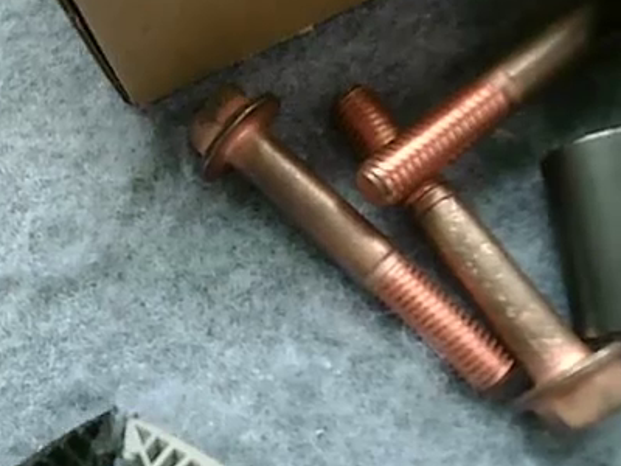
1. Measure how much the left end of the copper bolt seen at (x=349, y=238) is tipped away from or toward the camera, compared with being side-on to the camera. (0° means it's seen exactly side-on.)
5 degrees away from the camera.
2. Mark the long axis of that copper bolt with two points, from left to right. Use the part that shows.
(x=206, y=104) and (x=501, y=380)
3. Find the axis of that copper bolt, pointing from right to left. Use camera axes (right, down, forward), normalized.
x=-0.71, y=-0.69, z=0.13
